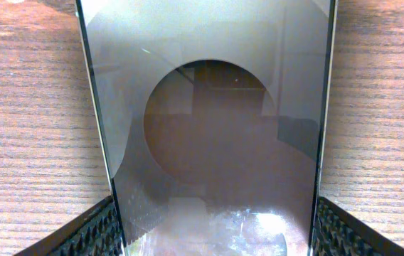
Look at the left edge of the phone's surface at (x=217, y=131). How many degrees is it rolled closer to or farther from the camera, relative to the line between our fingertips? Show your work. Normal (right, down, forward): [-0.07, 0.31, -0.95]
Line between the fingertips: [1.00, 0.01, -0.08]
Result: 0 degrees.
